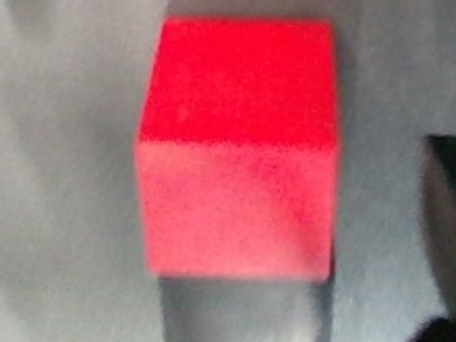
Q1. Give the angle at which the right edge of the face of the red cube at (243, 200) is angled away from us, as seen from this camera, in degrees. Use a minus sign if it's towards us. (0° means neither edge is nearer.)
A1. -4

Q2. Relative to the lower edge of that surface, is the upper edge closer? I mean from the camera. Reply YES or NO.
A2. YES

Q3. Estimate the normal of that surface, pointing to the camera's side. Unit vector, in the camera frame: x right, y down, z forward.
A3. x=-0.06, y=0.72, z=-0.69

